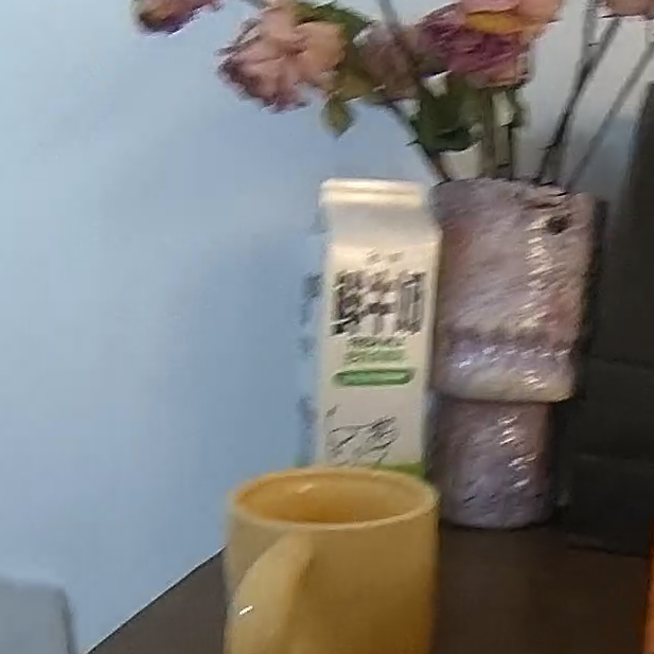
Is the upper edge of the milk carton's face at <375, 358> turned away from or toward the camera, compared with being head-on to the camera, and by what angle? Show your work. Normal (right, down, forward): (0.24, 0.06, -0.97)
Result: Toward by 6°.
